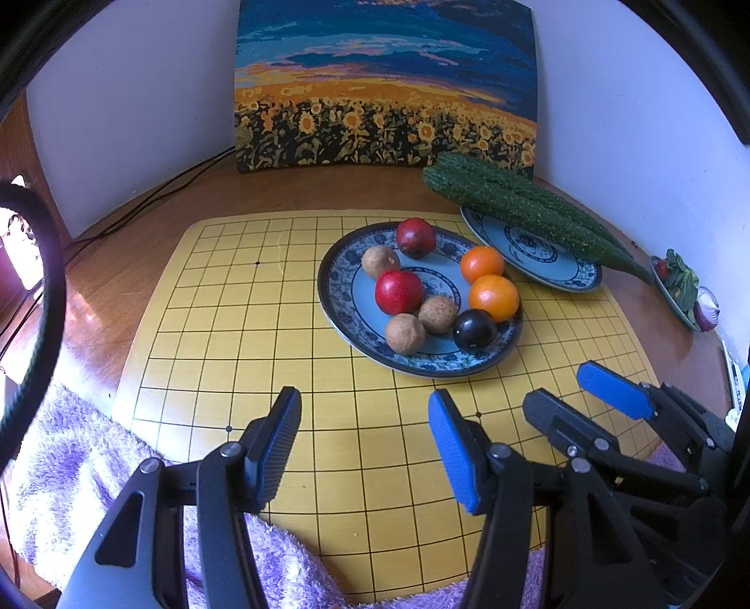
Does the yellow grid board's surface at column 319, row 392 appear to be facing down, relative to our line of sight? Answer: no
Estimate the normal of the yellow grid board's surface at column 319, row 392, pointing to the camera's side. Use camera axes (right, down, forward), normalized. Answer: (0.10, -0.66, -0.74)
